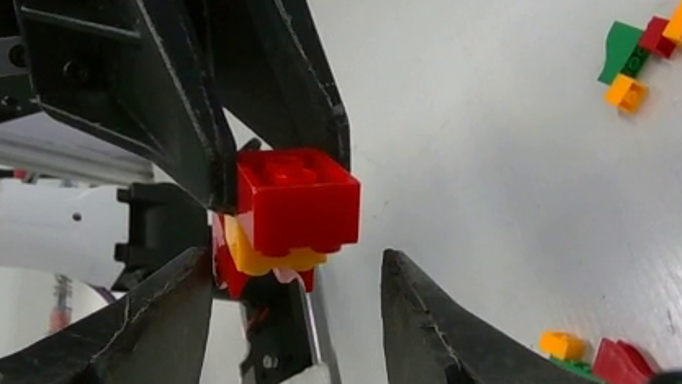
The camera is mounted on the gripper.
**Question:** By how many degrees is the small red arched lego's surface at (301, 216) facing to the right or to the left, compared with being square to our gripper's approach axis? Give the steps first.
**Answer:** Normal (right, down, forward): x=0.09, y=0.27, z=-0.96
Fingers: x=-0.01, y=-0.78, z=0.63
Result: 5° right.

